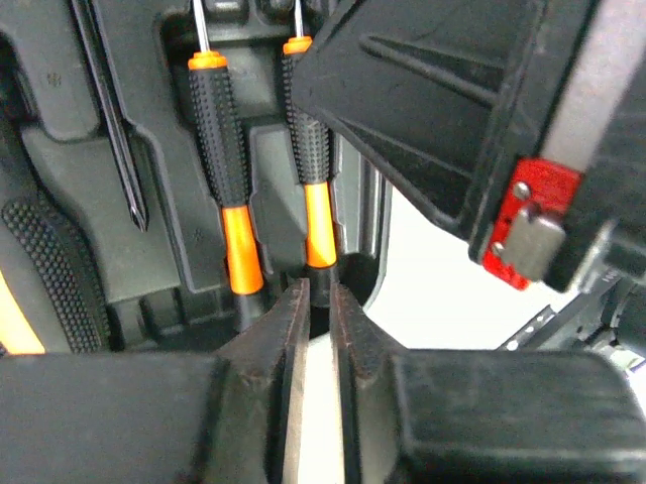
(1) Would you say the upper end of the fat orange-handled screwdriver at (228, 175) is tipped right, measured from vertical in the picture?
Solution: no
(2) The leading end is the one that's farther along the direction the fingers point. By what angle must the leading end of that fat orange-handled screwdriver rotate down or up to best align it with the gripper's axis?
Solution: turn it down by 64 degrees
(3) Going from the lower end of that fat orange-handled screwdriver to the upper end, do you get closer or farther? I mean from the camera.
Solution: closer
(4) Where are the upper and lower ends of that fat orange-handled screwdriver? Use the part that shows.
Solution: (195, 0) and (256, 326)
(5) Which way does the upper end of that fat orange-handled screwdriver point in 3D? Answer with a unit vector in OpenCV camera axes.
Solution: (-0.09, -0.91, -0.41)
